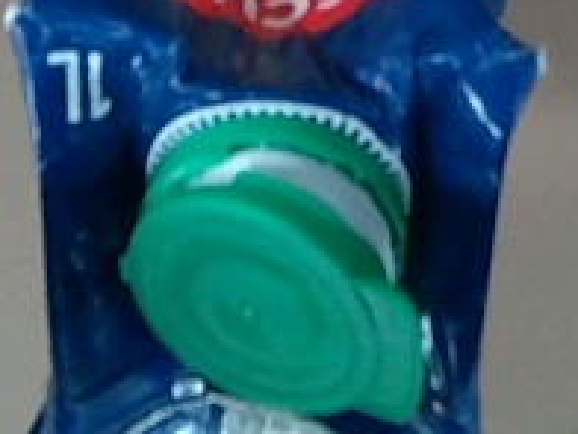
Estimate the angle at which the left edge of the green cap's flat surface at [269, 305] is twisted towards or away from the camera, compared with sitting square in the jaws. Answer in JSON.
{"direction": "away", "degrees": 14}
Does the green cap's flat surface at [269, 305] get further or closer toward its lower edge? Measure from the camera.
Further.
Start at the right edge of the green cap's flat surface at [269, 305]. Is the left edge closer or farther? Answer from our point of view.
Farther.
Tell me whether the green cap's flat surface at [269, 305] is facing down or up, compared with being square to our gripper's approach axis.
Down.
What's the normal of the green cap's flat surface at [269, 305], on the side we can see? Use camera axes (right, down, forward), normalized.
(-0.30, 0.64, -0.70)
